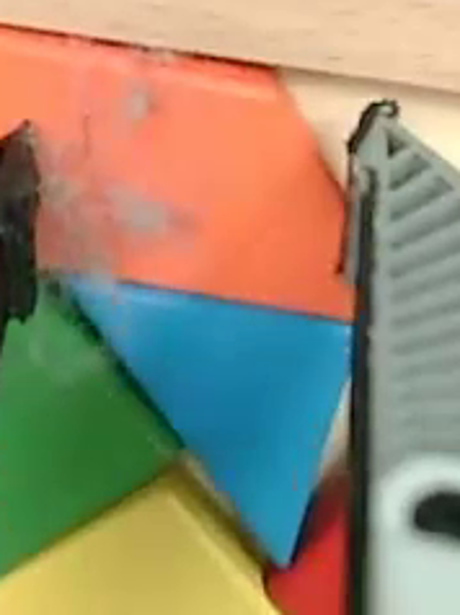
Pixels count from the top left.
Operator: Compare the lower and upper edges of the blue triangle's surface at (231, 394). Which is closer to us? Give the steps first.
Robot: Normal (right, down, forward): x=0.08, y=0.51, z=-0.86
Result: The upper edge.
